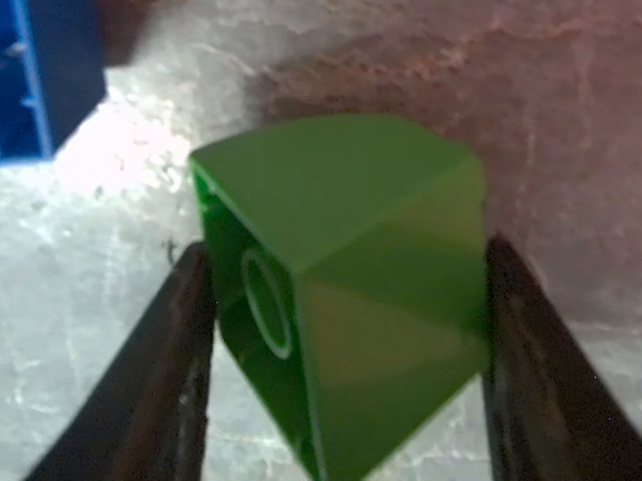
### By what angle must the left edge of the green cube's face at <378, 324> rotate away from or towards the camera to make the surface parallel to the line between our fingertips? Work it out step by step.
Normal (right, down, forward): (0.58, 0.43, -0.69)
Line between the fingertips: (1.00, 0.00, -0.02)
Result: Turn it away from the camera by 36°

